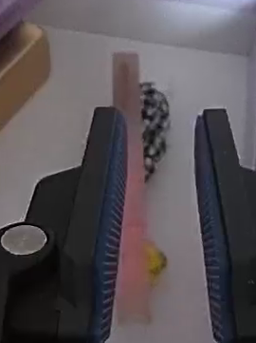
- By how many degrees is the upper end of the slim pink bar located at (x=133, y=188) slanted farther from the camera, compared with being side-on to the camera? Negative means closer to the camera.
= 27
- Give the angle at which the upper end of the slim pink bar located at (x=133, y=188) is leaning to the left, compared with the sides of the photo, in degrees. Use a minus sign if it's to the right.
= 1
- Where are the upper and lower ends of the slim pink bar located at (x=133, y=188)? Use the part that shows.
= (x=131, y=52) and (x=136, y=322)
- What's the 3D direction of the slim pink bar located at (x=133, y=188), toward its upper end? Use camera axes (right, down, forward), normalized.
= [-0.01, -0.89, 0.46]
